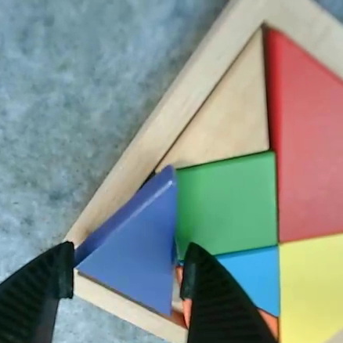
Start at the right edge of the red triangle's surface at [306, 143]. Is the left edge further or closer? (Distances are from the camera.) closer
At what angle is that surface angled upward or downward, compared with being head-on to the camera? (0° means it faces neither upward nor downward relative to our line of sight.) 23° down
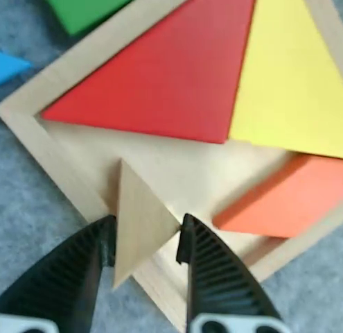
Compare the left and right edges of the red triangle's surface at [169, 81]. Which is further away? right
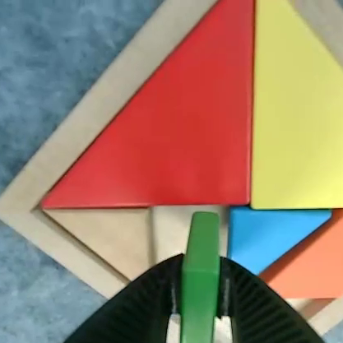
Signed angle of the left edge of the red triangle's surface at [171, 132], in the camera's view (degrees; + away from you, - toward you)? 6
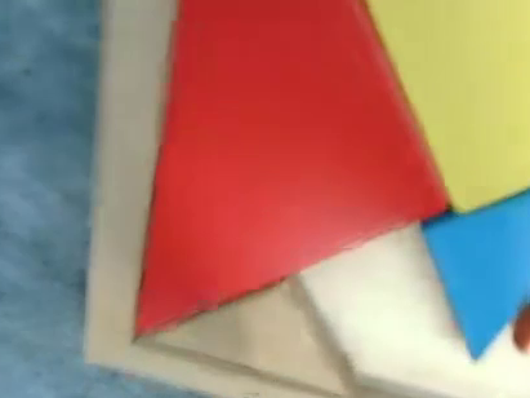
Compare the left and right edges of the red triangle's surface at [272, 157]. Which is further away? left
